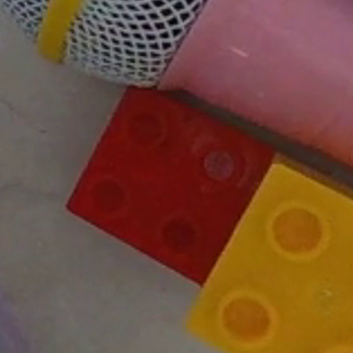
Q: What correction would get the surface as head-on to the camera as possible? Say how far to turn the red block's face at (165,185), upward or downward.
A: turn it up by 3 degrees
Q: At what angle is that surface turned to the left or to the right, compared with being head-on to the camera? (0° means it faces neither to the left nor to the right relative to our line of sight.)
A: left by 10 degrees
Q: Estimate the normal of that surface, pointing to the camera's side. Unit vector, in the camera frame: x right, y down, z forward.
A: [-0.17, 0.05, -0.98]
